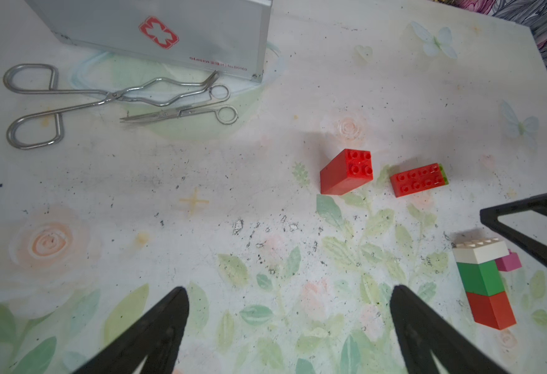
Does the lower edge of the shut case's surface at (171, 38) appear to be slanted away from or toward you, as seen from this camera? away
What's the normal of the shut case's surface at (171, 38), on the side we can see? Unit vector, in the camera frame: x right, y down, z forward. x=-0.07, y=0.97, z=-0.23
